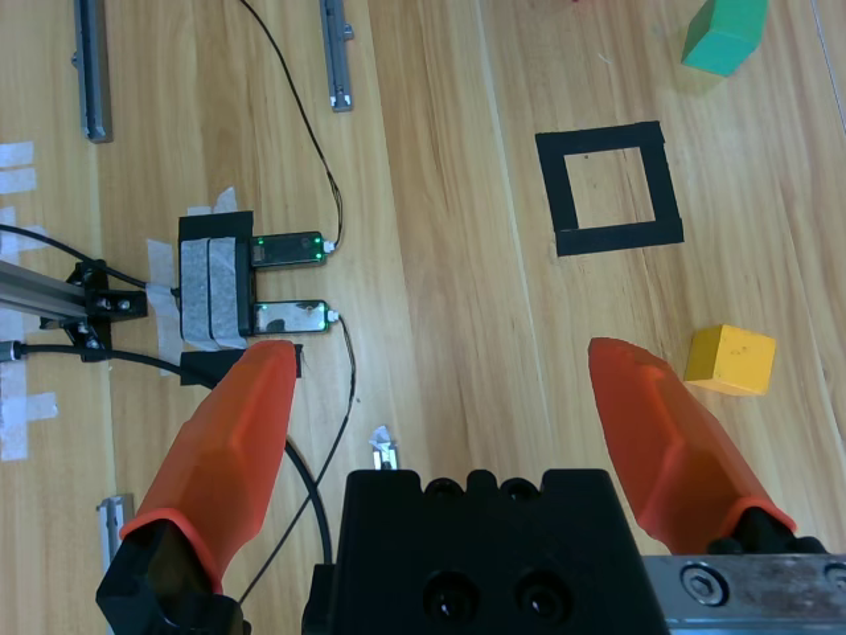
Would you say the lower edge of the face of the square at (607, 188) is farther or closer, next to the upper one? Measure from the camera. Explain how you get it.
Normal (right, down, forward): (0.03, -0.15, -0.99)
Result: closer

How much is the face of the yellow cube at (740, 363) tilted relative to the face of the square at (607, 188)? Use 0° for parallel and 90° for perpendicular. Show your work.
Normal (right, down, forward): (0.03, -0.15, -0.99)
Other normal: (0.03, -0.15, -0.99)
Result: 0 degrees

